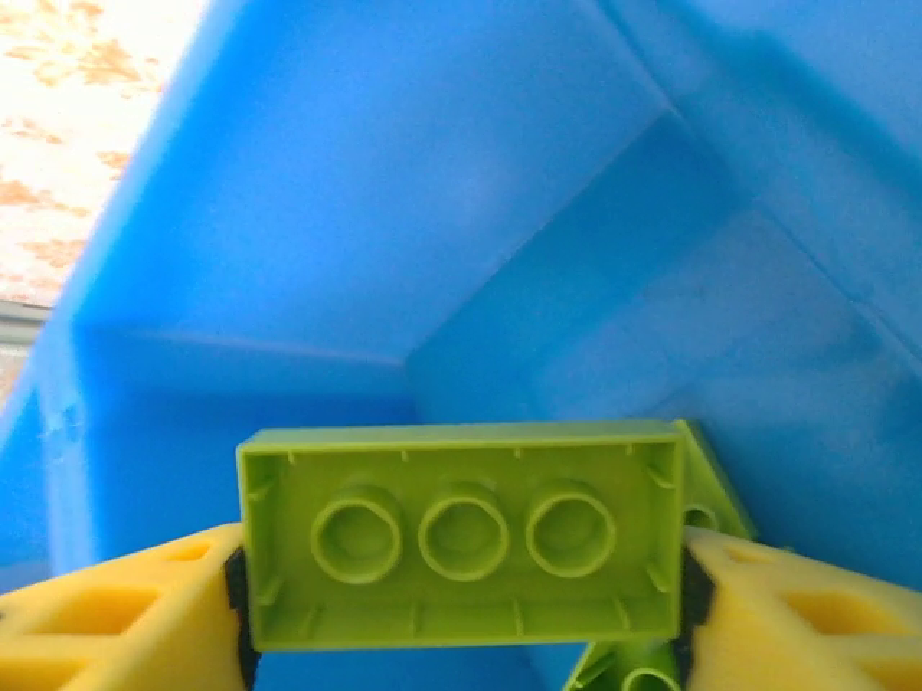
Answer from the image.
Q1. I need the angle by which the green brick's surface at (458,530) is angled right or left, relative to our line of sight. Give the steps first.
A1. Normal (right, down, forward): (-0.02, 0.07, -1.00)
Result: Left by 1 degree

